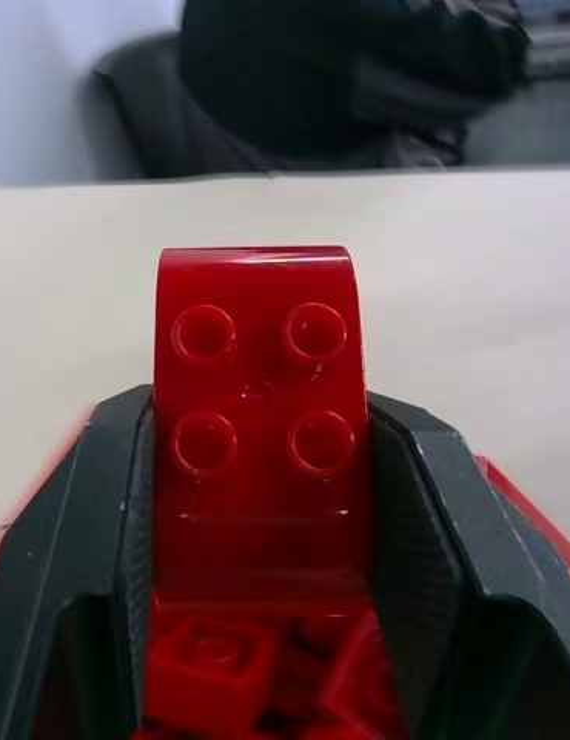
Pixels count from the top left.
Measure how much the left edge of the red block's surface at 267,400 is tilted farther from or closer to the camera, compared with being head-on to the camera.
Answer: closer by 1°
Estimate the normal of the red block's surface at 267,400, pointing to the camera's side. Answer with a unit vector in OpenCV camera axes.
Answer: x=0.05, y=-0.19, z=-0.98
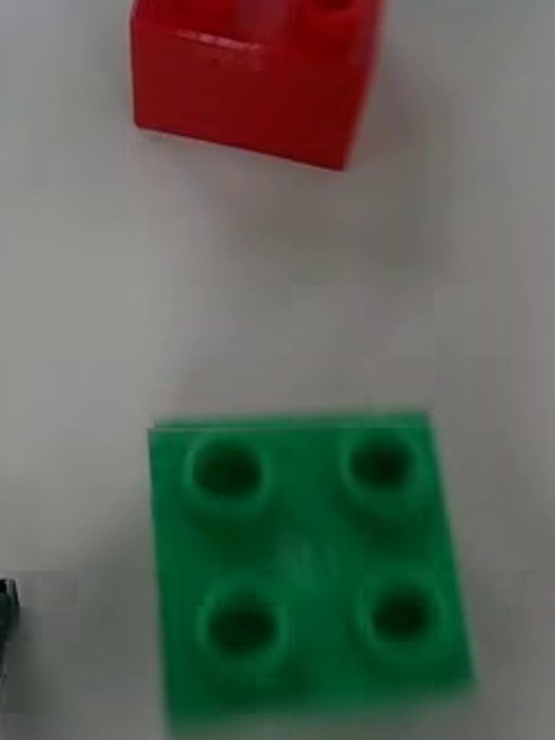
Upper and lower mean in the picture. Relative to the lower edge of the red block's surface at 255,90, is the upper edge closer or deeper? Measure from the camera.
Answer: closer
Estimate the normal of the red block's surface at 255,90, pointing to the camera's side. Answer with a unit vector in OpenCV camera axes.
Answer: x=-0.12, y=0.86, z=-0.49
